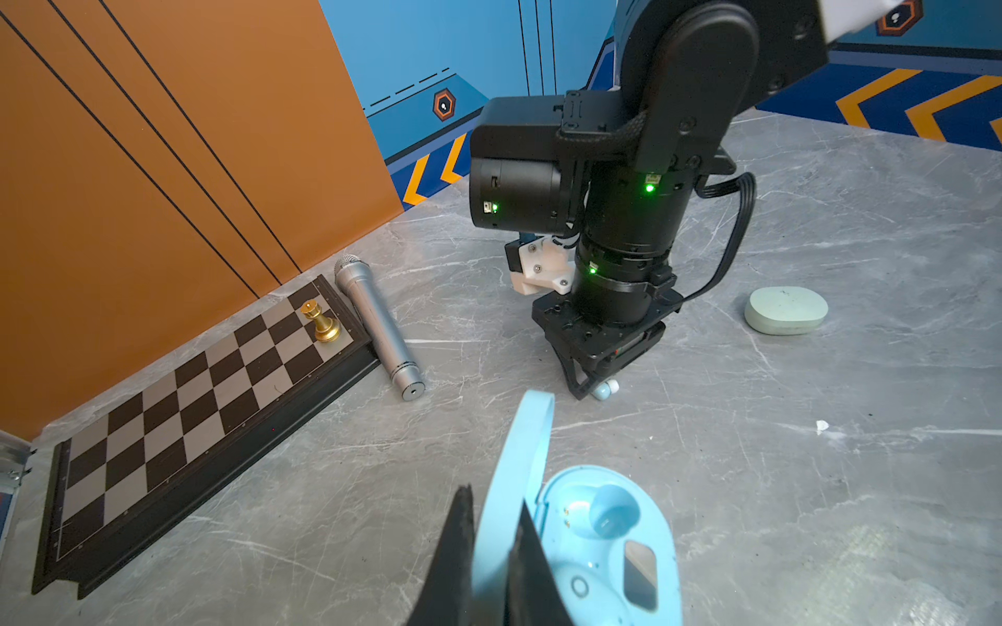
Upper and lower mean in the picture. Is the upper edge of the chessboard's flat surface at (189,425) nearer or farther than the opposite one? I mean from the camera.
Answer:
Farther.
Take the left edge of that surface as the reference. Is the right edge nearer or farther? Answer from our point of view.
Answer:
Nearer.
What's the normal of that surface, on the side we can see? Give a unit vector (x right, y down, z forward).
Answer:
[-0.17, -0.65, -0.74]
